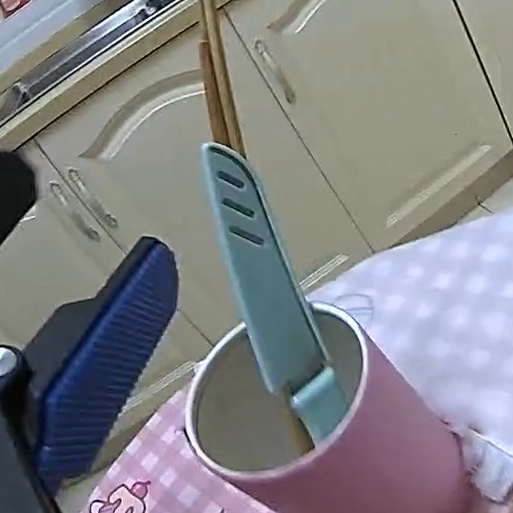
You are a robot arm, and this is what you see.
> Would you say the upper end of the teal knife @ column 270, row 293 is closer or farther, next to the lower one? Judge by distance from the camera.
closer
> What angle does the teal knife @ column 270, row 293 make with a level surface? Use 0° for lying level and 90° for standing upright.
59°
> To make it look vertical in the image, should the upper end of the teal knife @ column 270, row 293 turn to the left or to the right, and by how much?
turn it 21° right
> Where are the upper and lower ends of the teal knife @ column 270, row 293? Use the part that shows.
column 216, row 142 and column 332, row 440
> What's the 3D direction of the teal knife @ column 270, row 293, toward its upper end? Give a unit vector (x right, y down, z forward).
x=-0.33, y=-0.93, z=-0.13
